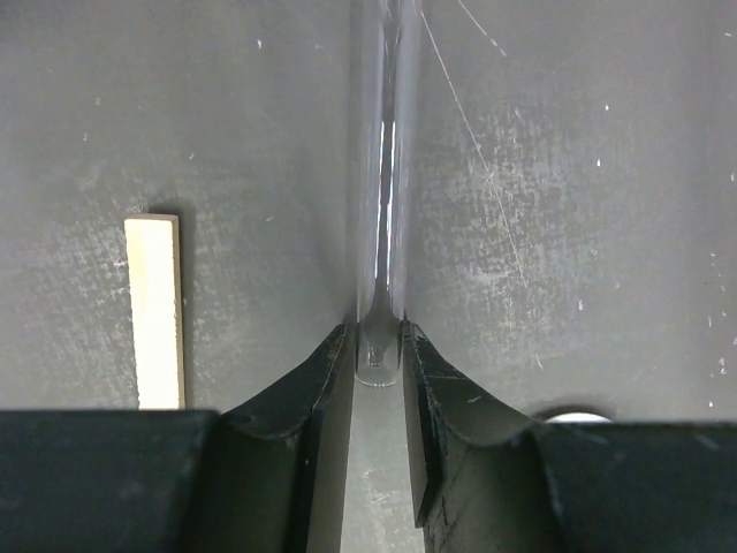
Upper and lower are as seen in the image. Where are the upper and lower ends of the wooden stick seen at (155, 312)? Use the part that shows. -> (151, 214) and (161, 411)
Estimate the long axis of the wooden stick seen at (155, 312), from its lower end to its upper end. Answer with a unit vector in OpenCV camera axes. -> (0.10, -0.94, -0.31)
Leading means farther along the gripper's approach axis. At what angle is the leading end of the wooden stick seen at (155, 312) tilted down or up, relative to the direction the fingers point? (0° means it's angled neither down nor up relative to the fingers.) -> 58 degrees up
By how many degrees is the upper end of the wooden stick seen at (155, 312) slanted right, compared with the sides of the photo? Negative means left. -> -3
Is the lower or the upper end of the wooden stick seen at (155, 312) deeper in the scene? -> Lower
